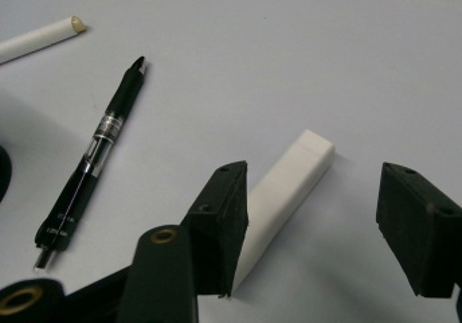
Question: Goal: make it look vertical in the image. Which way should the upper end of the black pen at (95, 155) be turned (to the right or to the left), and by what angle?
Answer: turn it 27 degrees left

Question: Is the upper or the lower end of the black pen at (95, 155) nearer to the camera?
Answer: lower

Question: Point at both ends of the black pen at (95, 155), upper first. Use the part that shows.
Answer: (144, 58) and (37, 268)

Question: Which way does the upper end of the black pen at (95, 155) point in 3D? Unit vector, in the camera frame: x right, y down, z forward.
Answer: [0.22, -0.87, 0.43]

